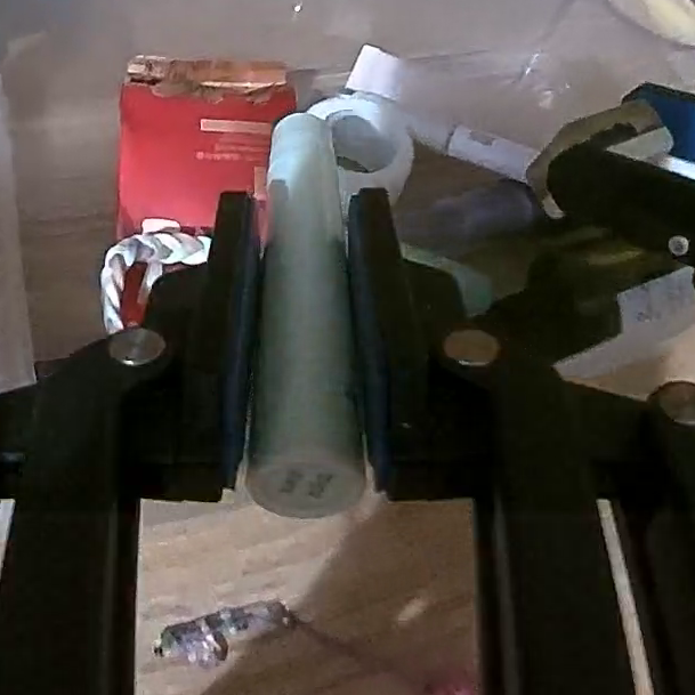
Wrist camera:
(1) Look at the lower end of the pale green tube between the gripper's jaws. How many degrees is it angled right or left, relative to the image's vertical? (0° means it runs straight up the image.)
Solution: 0 degrees
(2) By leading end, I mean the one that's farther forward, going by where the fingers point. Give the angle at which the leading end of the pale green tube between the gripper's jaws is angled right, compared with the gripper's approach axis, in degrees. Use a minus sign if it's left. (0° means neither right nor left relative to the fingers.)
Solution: 1
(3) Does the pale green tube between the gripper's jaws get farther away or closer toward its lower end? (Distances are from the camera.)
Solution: closer
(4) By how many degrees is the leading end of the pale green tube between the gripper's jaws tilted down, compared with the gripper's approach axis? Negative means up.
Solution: -7
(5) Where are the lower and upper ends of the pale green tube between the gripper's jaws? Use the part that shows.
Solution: (303, 518) and (305, 112)
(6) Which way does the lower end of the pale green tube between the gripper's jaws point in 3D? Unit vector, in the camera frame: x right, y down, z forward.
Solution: (0.05, 0.74, -0.67)
